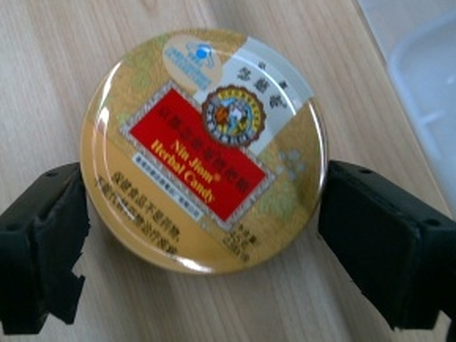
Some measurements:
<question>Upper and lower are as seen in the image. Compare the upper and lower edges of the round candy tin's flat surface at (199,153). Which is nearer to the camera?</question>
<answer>The lower edge.</answer>
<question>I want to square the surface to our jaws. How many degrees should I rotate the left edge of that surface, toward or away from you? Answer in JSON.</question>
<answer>{"turn": "away", "degrees": 2}</answer>
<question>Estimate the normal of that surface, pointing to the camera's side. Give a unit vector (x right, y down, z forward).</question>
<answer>(0.19, -0.11, -0.98)</answer>
